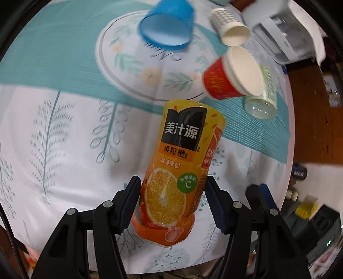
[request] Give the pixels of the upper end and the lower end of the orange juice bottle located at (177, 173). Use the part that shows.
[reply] (195, 102) and (157, 243)
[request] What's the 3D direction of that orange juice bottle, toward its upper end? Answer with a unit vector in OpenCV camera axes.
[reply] (0.25, -0.96, 0.08)
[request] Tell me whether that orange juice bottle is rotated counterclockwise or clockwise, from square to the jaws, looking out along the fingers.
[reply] clockwise
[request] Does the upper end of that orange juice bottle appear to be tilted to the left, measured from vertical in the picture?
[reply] no
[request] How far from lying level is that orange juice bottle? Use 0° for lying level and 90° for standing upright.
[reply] 3°
